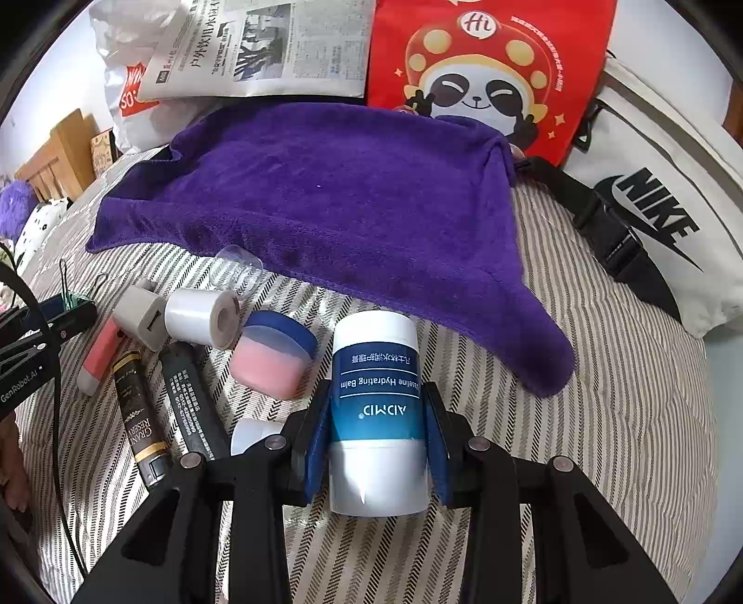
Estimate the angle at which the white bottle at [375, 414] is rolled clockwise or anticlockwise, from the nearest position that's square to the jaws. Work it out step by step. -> Ends: upper [374, 310]; lower [376, 516]
Axis, lower to upper (right, down, forward): x=0.00, y=-0.86, z=0.52
Fingers: x=0.02, y=-0.21, z=0.98
Result: 1 degree anticlockwise
